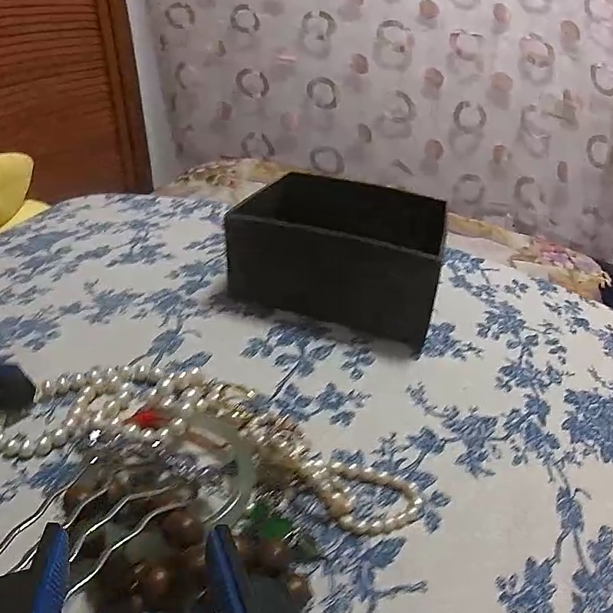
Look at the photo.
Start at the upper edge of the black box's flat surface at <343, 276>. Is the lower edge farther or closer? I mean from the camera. farther
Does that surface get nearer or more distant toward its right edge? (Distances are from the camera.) nearer
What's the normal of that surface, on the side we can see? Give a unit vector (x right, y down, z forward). (-0.28, 0.47, -0.84)
